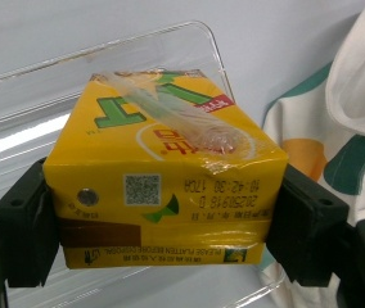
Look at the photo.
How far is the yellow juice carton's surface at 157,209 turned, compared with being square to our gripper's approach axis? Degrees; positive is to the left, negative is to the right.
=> 1
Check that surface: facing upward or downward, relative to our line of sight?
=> Downward.
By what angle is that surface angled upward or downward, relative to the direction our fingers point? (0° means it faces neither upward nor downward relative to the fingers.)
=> 7 degrees downward.
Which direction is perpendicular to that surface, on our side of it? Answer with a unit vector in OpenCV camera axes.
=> (0.14, 0.42, -0.90)
